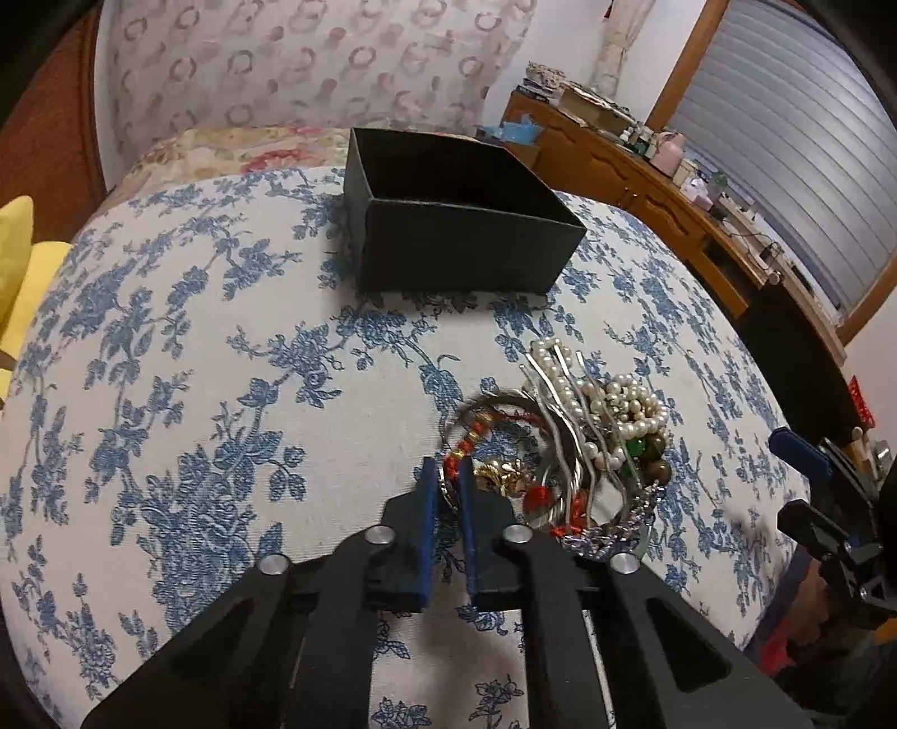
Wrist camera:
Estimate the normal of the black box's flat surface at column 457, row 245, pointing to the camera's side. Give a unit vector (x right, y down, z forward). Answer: x=0.27, y=0.82, z=-0.51
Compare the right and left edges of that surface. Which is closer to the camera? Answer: The left edge.
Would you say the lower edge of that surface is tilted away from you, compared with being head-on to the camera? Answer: Yes.
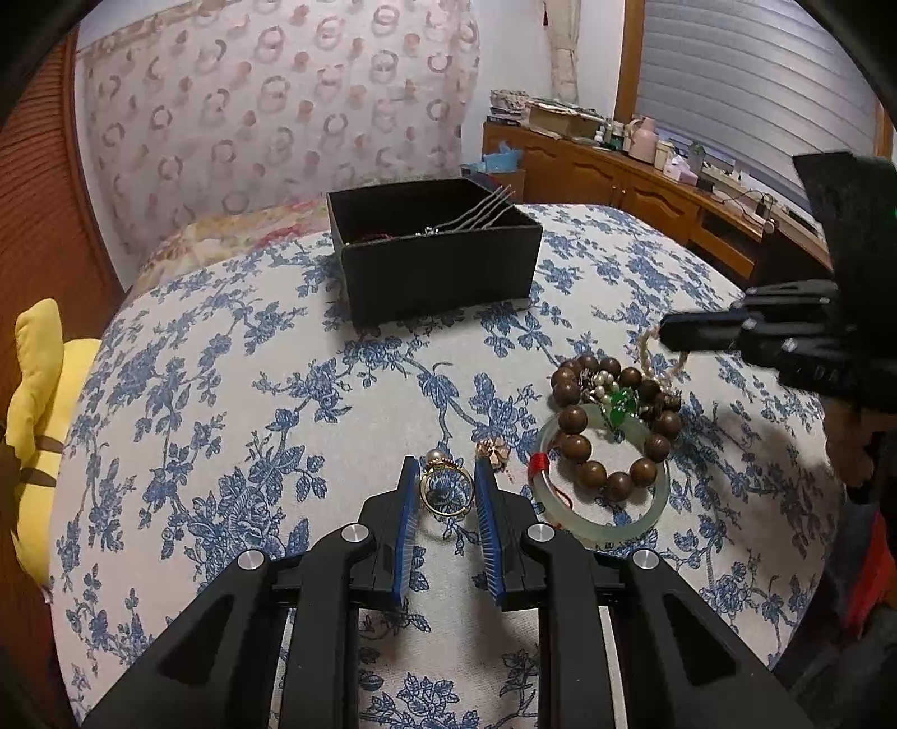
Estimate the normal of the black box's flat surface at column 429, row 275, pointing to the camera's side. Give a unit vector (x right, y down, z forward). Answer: x=0.36, y=0.68, z=-0.64
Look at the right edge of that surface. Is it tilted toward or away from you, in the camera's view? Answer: Away from me.
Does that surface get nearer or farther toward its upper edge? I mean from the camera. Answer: Nearer.
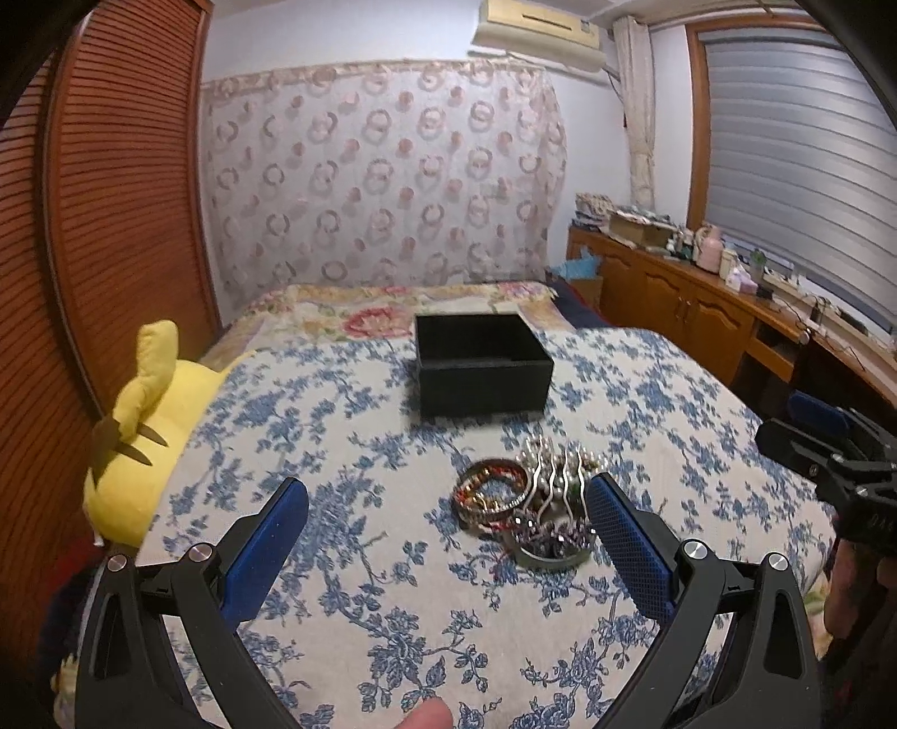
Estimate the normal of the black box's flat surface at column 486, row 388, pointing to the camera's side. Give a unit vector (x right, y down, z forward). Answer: x=0.11, y=0.51, z=-0.85
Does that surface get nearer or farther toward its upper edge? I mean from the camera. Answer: Nearer.
